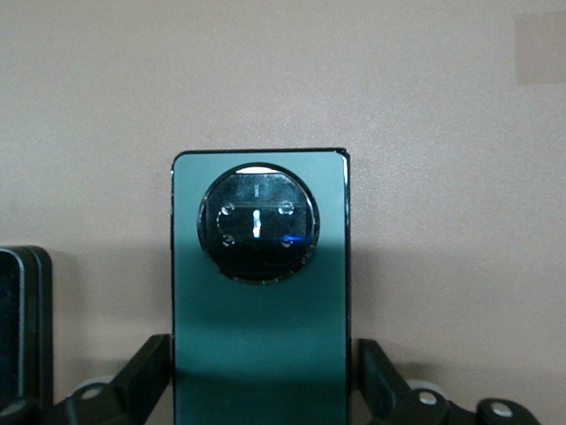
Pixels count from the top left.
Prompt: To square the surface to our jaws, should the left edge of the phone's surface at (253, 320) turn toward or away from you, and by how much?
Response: turn it 2° toward me

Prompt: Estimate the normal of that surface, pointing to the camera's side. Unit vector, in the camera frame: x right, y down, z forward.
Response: [-0.05, 0.01, -1.00]

